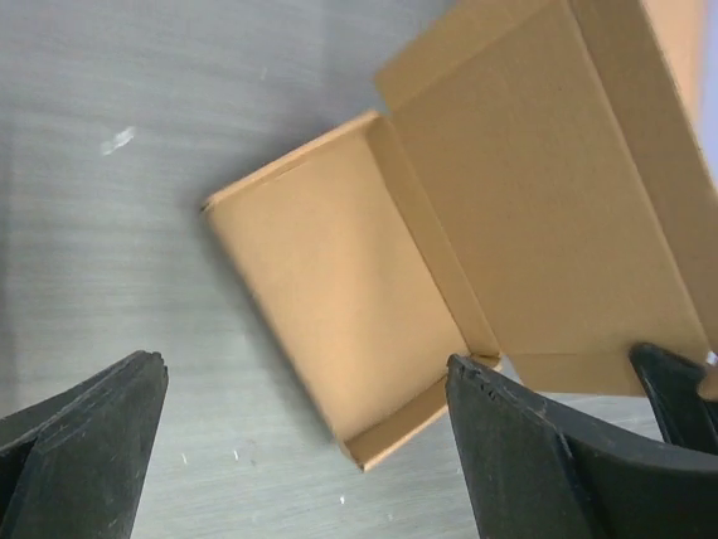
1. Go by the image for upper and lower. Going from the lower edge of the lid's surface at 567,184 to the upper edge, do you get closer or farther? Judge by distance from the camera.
Closer
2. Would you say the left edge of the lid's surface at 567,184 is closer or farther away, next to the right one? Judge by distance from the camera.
Farther away
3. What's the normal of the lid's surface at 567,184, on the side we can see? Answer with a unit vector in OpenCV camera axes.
x=-0.70, y=0.48, z=-0.54
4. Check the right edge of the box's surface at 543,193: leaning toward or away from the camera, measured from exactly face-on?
Toward the camera
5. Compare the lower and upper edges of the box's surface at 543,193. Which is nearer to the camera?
The upper edge
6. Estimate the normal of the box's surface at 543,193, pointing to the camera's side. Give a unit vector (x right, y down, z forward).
x=-0.70, y=0.48, z=-0.53
